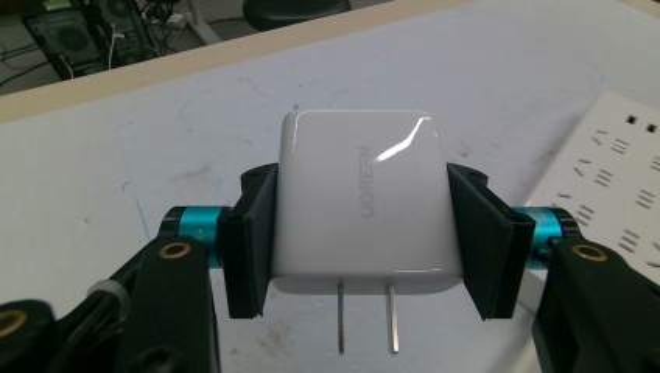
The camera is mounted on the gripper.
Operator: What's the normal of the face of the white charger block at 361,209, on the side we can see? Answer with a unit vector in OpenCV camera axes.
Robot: [-0.01, -0.45, -0.89]
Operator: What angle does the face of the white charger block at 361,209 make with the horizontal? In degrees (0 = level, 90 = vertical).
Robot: 13 degrees
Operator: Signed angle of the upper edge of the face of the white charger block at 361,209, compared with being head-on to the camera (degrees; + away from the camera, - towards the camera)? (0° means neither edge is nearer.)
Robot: 23
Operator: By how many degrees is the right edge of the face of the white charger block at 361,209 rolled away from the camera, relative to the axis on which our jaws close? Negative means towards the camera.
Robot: 0
